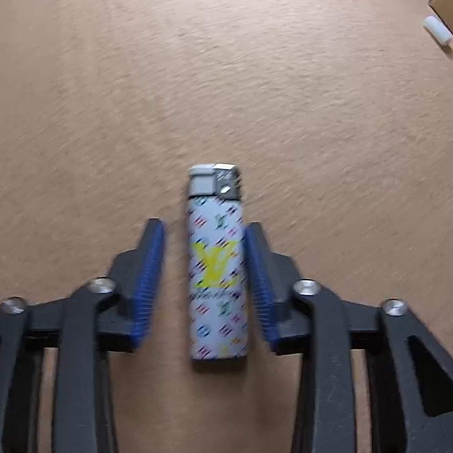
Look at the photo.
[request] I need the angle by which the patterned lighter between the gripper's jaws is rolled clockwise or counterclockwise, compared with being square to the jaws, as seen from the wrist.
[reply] 4° counterclockwise.
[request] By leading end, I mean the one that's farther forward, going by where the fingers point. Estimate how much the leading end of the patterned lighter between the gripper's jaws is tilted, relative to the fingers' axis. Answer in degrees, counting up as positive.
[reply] 54
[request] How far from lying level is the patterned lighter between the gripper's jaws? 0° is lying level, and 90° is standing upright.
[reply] 4°.
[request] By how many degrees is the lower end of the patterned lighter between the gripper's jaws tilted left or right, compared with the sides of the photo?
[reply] 3° right.
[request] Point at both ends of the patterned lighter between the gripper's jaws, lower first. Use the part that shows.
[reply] <223, 362> and <212, 164>
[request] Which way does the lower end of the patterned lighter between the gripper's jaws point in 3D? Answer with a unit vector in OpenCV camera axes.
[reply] (0.07, 0.99, -0.10)
